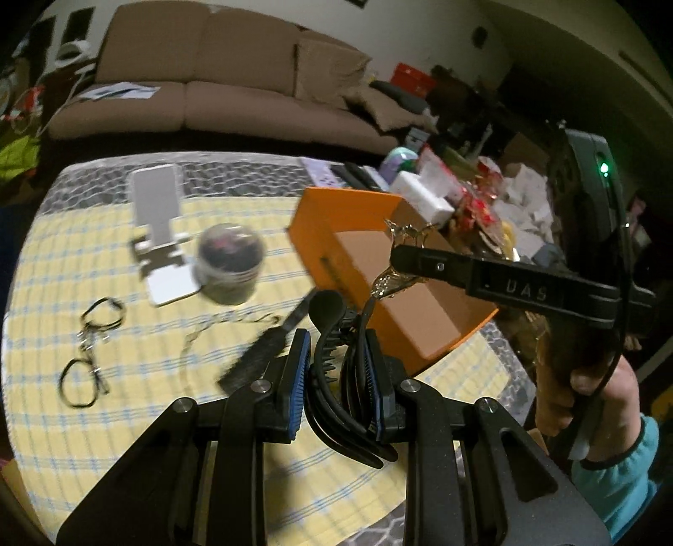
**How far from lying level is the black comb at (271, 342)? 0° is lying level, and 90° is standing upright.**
1°

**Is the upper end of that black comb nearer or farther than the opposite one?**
farther

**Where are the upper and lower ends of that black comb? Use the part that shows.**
(319, 292) and (223, 392)

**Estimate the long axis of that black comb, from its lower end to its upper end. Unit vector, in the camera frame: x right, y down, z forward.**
[0.45, -0.47, 0.76]

